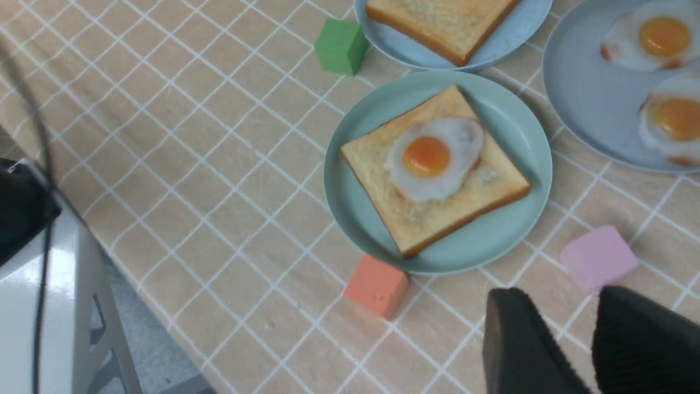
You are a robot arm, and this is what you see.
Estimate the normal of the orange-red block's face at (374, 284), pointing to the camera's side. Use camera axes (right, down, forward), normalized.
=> (-0.24, -0.33, -0.91)
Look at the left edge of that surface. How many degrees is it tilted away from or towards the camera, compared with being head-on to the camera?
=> away by 11°
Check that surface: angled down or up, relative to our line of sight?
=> up
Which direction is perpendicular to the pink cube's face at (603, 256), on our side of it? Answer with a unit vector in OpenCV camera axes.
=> (-0.20, -0.38, -0.90)
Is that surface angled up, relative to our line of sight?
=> yes
